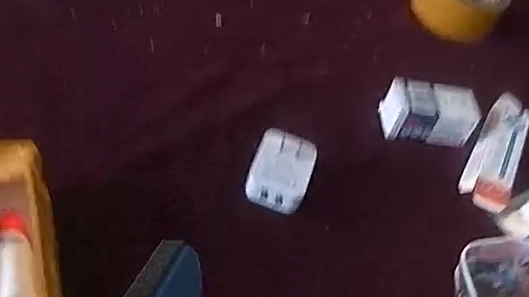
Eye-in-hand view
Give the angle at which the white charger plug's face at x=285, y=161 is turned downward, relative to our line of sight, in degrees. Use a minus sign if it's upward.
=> -37
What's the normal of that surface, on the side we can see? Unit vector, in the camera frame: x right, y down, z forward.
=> [0.18, -0.61, -0.77]
